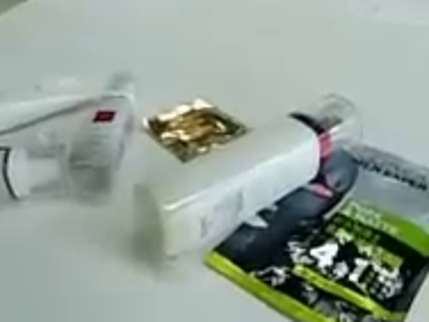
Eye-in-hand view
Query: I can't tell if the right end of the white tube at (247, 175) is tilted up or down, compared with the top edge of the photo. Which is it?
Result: up
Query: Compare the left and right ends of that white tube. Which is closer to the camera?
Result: the left end
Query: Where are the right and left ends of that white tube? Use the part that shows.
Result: (354, 108) and (138, 237)
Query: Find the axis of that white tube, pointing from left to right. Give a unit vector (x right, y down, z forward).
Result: [0.78, -0.43, 0.46]
